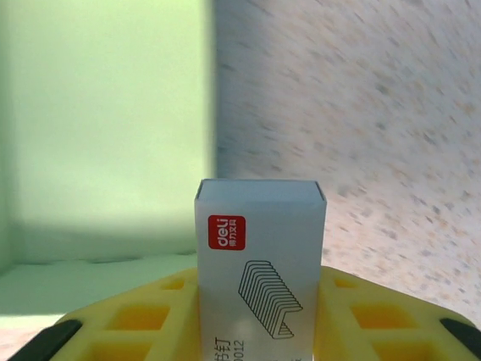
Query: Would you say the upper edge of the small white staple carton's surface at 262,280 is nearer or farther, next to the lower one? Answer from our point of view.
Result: nearer
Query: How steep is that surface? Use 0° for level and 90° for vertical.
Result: 10 degrees
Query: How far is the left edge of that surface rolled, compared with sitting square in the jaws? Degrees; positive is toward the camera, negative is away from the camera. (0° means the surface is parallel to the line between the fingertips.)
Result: 0
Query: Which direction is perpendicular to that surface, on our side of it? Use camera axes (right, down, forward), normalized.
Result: [-0.04, 0.31, -0.95]
